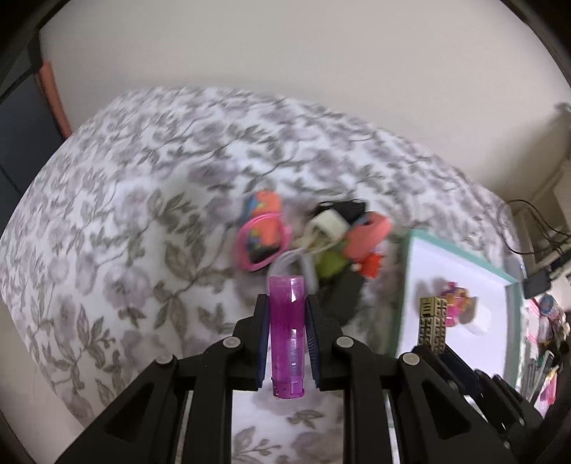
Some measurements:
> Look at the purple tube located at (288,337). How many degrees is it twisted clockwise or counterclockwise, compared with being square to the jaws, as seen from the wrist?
1 degree clockwise
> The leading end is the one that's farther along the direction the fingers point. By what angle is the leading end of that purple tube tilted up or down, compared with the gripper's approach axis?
70 degrees up
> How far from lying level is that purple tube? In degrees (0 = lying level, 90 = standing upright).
22 degrees
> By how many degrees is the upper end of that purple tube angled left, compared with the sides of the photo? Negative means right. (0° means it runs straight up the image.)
-2
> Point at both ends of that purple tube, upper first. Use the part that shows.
(289,275) and (286,399)
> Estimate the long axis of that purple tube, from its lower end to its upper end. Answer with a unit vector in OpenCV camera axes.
x=0.02, y=-0.99, z=0.14
